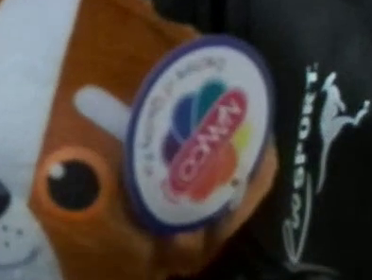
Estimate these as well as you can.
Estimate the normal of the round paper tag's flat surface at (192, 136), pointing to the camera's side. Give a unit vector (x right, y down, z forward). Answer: x=0.56, y=0.20, z=-0.80
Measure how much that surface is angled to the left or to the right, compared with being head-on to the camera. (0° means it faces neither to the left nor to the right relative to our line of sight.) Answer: right by 35 degrees
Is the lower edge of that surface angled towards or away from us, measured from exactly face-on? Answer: away
